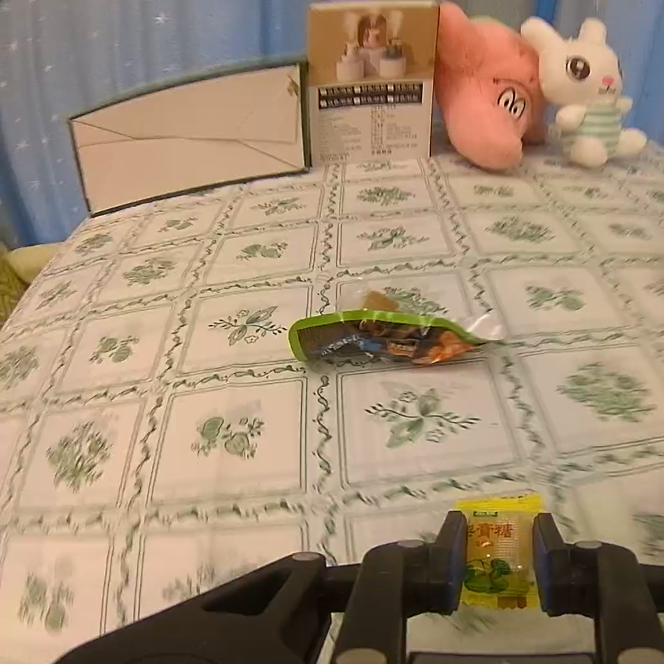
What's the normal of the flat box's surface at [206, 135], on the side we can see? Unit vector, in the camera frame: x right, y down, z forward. (0.01, 0.55, -0.83)
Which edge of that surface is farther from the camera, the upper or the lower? Lower
